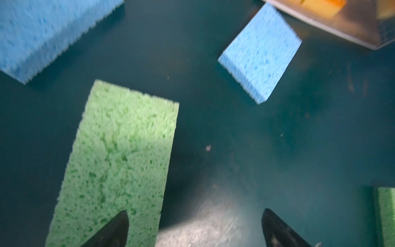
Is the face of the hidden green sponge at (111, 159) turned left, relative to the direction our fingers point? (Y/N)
N

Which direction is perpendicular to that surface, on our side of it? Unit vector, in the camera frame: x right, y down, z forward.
x=0.31, y=-0.23, z=-0.92

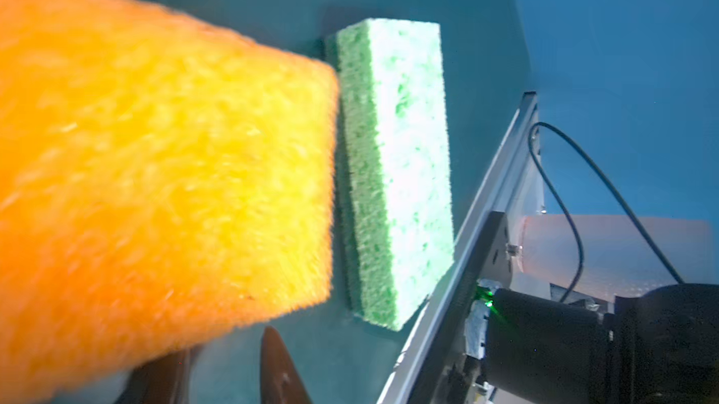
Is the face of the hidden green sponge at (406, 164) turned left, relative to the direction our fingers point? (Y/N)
N

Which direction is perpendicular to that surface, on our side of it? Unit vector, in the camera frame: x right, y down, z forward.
x=0.86, y=0.10, z=-0.50

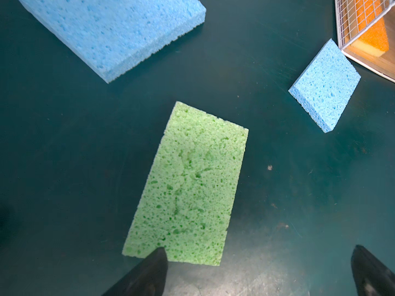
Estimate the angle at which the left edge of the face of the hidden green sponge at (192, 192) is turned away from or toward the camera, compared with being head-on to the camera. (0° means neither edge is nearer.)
6° toward.

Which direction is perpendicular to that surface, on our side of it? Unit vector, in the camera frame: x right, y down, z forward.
x=0.13, y=-0.20, z=-0.97

